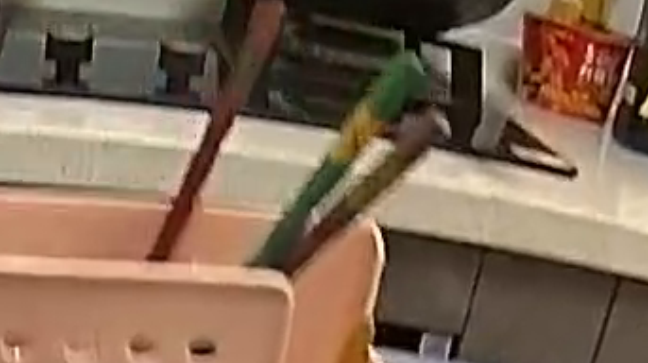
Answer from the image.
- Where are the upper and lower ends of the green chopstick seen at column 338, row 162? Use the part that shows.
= column 418, row 55 and column 258, row 270
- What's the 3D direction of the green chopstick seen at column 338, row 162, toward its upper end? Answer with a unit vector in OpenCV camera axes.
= [0.59, -0.80, -0.12]
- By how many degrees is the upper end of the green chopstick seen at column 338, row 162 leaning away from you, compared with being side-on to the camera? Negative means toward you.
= -6
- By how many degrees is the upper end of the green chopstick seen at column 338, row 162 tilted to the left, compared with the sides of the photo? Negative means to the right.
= -37
